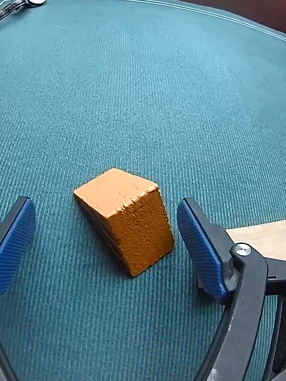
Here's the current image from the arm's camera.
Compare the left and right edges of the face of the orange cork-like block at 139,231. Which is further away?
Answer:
Right.
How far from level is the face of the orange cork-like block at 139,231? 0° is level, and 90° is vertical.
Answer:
46 deg.
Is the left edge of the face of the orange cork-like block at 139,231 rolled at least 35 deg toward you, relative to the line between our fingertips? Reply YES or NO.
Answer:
NO
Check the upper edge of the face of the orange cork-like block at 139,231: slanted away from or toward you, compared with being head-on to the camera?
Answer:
Toward.
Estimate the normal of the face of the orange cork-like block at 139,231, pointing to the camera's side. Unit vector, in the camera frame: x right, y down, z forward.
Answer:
(0.54, 0.26, -0.80)
